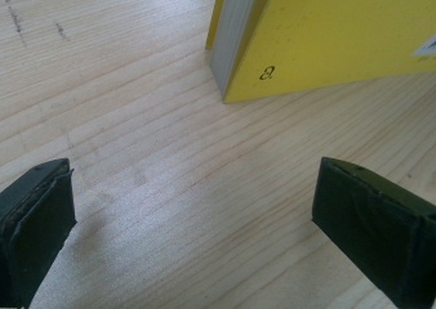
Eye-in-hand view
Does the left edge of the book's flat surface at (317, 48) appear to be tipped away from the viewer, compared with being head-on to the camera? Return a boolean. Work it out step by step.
Normal (right, down, forward): x=0.30, y=0.88, z=-0.38
Result: False
